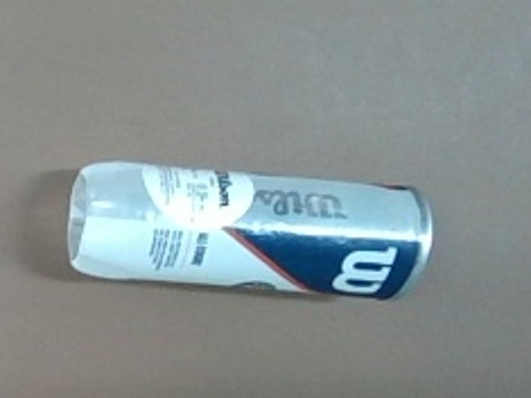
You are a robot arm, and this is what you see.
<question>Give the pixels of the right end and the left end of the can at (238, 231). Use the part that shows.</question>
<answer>(430, 248) and (68, 216)</answer>
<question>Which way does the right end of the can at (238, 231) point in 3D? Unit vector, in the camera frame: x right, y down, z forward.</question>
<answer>(0.93, 0.11, 0.35)</answer>
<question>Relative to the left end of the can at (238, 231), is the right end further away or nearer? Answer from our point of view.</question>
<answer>further away</answer>
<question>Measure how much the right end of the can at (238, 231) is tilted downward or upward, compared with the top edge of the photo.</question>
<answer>5° downward</answer>
